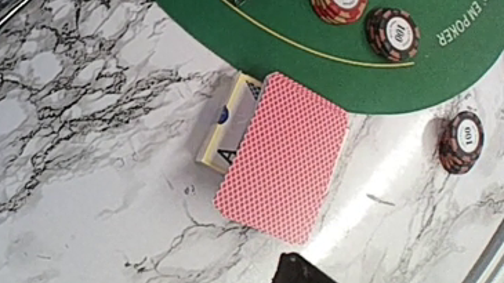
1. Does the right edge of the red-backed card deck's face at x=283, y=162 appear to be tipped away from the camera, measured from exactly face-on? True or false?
true
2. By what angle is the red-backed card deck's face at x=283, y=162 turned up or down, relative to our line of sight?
up by 1 degree
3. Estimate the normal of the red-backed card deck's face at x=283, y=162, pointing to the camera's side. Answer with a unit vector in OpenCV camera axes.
[0.31, -0.06, -0.95]
